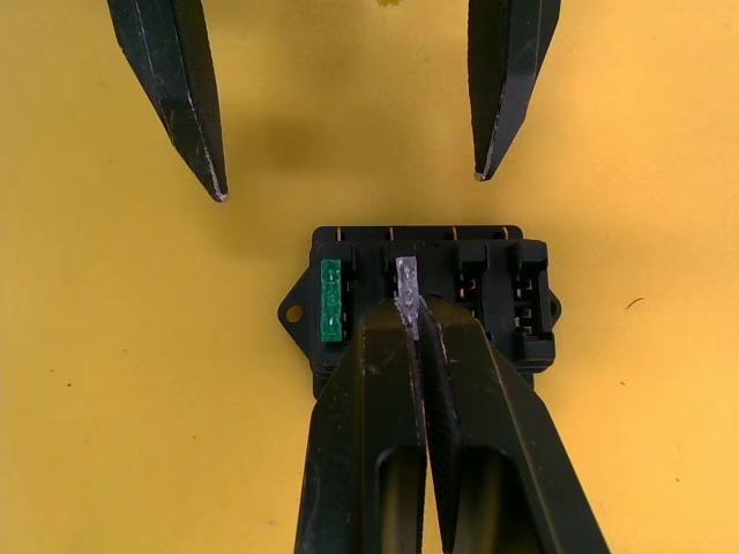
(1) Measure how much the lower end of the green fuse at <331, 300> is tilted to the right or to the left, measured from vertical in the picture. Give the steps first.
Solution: Ends: lower <331, 342>; upper <331, 260>
Result: 0°
